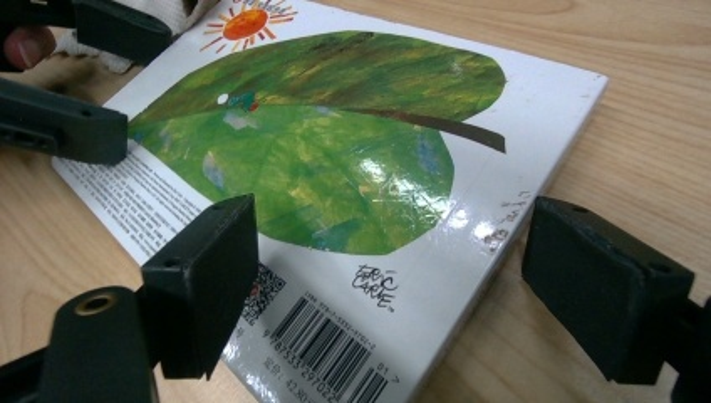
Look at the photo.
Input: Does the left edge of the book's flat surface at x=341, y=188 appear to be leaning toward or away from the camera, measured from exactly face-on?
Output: away
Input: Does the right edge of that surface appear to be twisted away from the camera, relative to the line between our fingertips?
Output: no
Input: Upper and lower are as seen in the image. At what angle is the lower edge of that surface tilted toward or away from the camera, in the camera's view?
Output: 31° toward
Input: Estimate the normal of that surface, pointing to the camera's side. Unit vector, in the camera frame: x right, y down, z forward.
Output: x=-0.25, y=-0.47, z=-0.85
